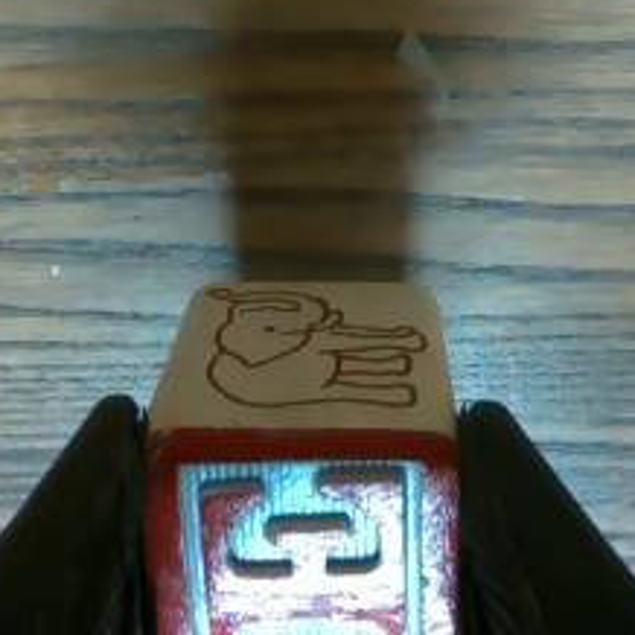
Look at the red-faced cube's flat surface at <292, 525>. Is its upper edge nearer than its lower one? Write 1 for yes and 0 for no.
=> 1
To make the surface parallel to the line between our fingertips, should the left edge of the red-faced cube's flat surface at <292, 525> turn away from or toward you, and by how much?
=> turn it away from me by 2°
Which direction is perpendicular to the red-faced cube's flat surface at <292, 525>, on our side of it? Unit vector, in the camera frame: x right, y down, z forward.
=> [0.01, 0.38, -0.93]
